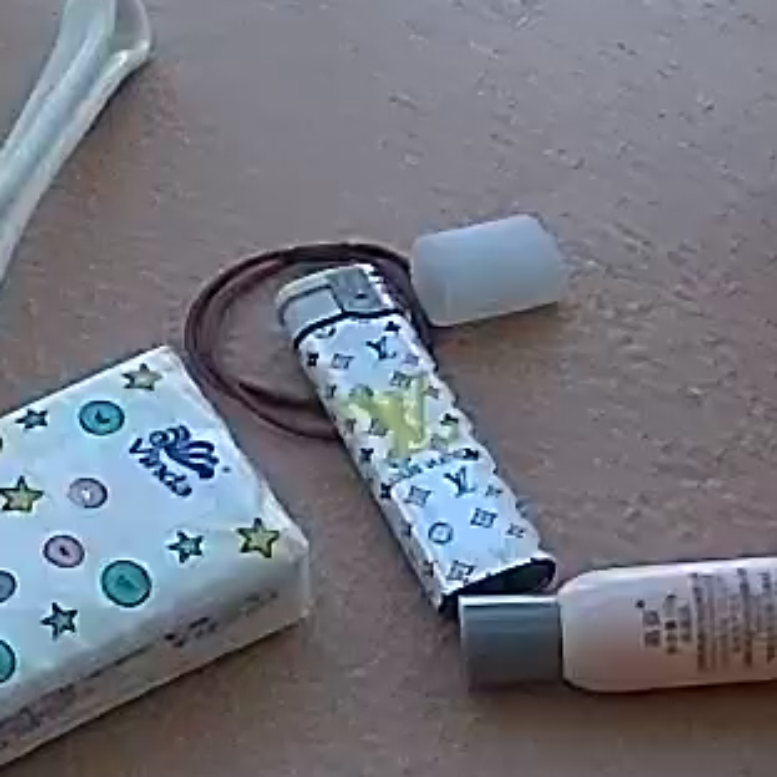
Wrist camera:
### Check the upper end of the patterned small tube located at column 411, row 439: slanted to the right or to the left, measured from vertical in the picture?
Left

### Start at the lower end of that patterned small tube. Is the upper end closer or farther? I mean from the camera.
Farther

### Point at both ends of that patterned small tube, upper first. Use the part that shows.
column 311, row 268 and column 509, row 611

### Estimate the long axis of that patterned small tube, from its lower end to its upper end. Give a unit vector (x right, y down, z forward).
x=-0.40, y=-0.68, z=0.61

